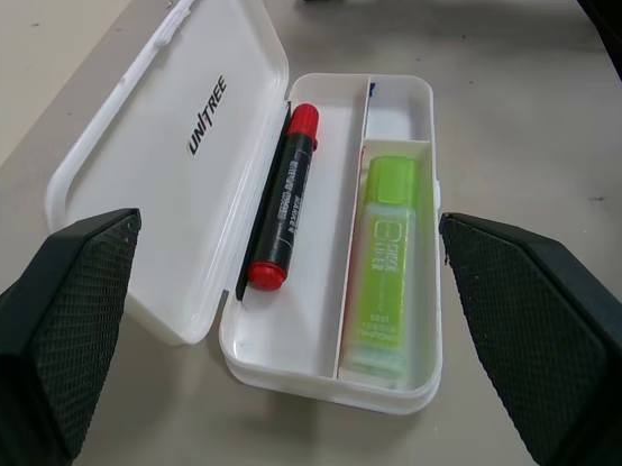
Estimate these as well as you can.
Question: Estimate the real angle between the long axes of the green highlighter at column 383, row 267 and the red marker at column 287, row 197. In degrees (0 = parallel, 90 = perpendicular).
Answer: 4 degrees

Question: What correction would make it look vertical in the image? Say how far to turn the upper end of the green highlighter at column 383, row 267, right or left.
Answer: turn it 6 degrees left

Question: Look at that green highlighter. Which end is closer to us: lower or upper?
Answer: the lower end

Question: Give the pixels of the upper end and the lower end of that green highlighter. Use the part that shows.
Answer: column 394, row 156 and column 370, row 384

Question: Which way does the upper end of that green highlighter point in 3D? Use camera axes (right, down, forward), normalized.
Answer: x=0.19, y=-0.82, z=0.55

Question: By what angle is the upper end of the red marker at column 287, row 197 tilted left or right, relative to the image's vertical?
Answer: 14 degrees right

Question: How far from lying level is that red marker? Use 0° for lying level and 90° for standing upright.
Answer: 1 degree

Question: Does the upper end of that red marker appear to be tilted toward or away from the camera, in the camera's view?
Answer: away from the camera

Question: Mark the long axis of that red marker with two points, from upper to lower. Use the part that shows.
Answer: column 310, row 104 and column 264, row 289

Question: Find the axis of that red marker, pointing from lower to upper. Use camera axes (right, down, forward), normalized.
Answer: x=0.15, y=-0.78, z=0.60

